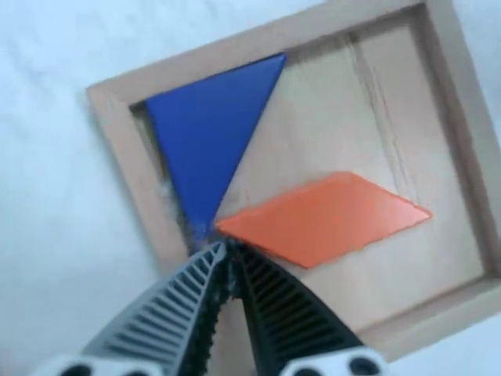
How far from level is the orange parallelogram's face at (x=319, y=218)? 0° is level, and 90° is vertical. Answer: 2 degrees.
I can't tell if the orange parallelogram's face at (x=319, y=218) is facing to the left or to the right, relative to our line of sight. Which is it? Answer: Right.
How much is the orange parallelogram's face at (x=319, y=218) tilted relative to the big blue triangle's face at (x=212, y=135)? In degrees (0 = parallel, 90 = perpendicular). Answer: 2 degrees.
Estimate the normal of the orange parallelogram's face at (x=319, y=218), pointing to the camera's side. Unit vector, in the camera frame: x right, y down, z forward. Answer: [0.08, 0.02, -1.00]
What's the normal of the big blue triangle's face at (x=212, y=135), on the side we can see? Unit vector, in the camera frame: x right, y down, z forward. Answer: [0.09, 0.05, -0.99]
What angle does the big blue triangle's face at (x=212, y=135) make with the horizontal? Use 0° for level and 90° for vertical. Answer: 0 degrees.
